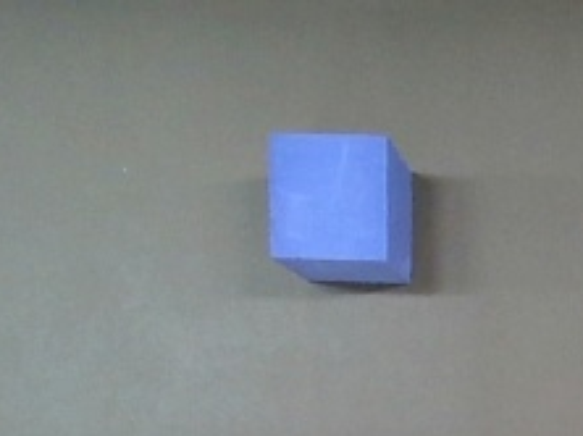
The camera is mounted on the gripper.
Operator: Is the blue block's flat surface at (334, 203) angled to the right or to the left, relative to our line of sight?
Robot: left
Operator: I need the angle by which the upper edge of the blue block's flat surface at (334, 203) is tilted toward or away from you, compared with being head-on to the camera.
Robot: away by 14 degrees
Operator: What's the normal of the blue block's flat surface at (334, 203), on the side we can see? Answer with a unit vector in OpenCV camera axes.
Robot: (-0.31, -0.22, -0.92)
